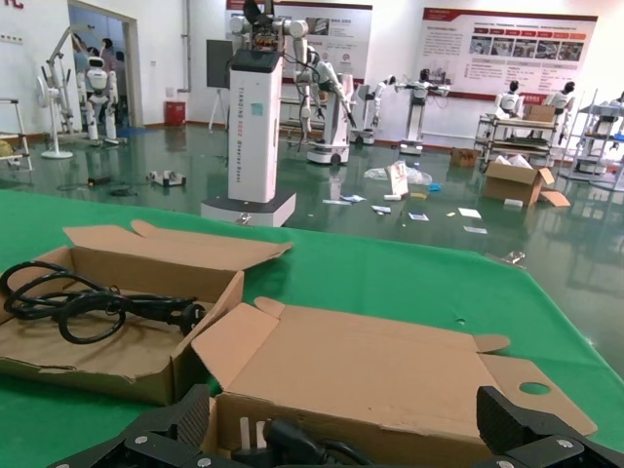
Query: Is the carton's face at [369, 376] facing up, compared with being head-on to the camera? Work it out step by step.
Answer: Normal (right, down, forward): [0.13, -0.98, -0.15]
Result: Yes
